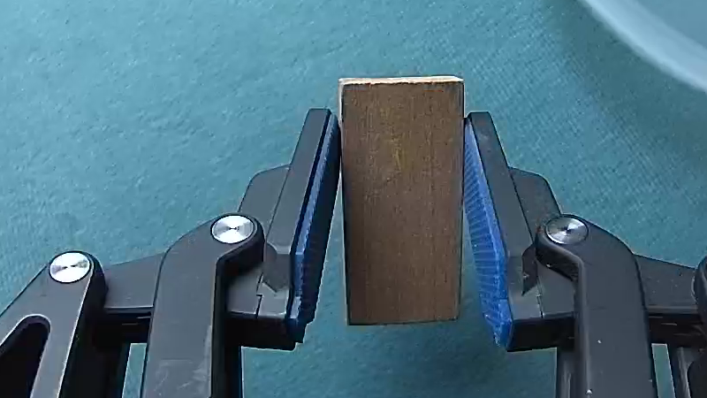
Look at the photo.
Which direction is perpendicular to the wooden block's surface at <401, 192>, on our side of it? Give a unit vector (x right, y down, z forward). x=-0.06, y=0.11, z=-0.99
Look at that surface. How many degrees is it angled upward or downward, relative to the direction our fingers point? 32 degrees up
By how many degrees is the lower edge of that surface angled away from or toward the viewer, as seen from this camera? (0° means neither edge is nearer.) 5 degrees away
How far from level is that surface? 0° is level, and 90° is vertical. 23 degrees
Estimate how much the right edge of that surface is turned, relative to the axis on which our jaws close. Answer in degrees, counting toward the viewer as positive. 0
